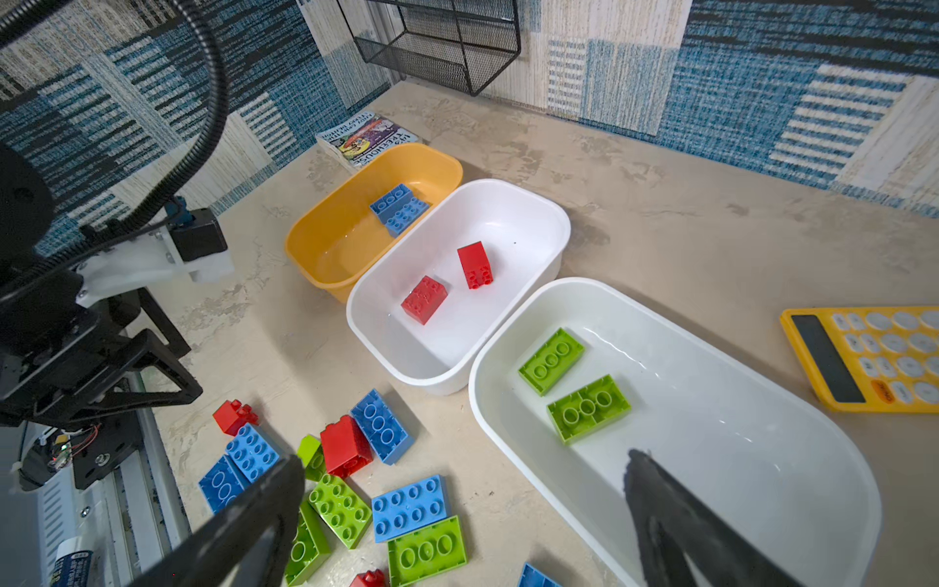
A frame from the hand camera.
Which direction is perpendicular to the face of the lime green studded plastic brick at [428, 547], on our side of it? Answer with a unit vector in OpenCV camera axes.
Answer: (-0.20, -0.57, -0.80)
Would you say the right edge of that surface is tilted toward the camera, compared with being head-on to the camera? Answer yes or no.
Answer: Yes
